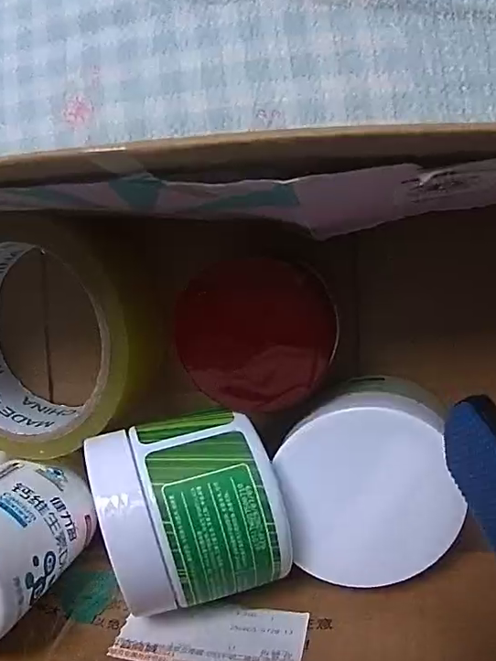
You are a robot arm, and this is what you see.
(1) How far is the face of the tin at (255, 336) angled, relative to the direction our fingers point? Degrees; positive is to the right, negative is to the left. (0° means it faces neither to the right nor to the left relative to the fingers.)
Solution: -19
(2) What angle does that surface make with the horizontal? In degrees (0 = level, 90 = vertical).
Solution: 1°.
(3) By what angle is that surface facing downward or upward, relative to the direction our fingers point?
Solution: 15° upward.
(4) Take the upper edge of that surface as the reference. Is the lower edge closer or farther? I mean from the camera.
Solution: Farther.
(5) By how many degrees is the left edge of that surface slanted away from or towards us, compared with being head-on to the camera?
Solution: 13° away from us.
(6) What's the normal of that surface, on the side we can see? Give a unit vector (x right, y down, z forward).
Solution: (-0.24, 0.14, -0.96)
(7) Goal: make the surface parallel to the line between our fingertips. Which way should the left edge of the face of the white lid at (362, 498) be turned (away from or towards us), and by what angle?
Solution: Turn it 20° towards us.
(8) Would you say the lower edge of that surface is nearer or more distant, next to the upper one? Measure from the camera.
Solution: More distant.
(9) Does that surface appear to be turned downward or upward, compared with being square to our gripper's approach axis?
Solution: Upward.
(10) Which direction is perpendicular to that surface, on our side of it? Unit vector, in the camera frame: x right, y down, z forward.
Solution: (-0.26, 0.14, -0.96)
